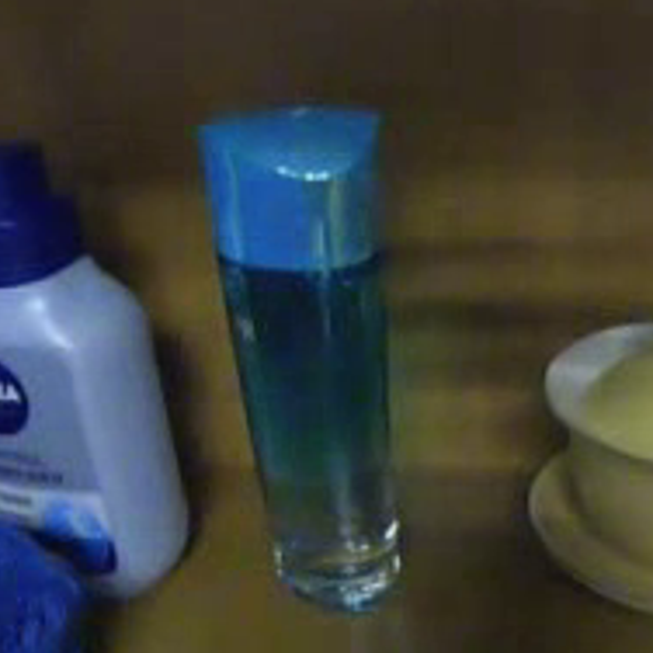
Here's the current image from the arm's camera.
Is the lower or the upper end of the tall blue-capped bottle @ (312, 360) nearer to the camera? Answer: the upper end
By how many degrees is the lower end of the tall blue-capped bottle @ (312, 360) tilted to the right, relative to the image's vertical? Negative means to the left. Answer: 8
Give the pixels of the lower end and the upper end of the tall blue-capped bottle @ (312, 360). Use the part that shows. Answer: (351, 615) and (283, 109)
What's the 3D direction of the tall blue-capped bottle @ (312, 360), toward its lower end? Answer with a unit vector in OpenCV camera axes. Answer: [0.11, 0.92, 0.38]
